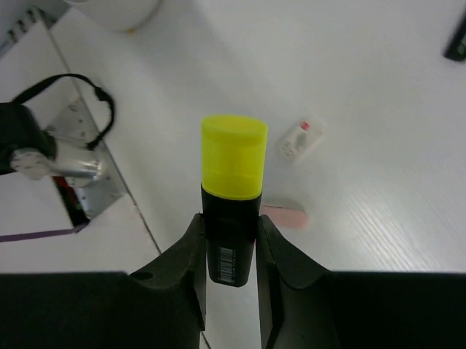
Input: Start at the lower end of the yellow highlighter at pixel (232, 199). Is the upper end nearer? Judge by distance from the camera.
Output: Yes
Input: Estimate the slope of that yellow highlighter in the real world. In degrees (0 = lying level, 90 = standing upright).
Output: 32°
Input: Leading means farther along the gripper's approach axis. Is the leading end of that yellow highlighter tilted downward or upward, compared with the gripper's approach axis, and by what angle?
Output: 72° up
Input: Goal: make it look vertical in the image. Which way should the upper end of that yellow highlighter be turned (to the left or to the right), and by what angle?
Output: Turn it 2° left
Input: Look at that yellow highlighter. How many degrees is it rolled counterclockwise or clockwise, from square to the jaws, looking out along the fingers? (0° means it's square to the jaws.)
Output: 3° CW
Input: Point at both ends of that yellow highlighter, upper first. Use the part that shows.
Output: (235, 115) and (228, 286)
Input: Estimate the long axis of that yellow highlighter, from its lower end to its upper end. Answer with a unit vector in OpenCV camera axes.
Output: (0.03, -0.87, -0.50)
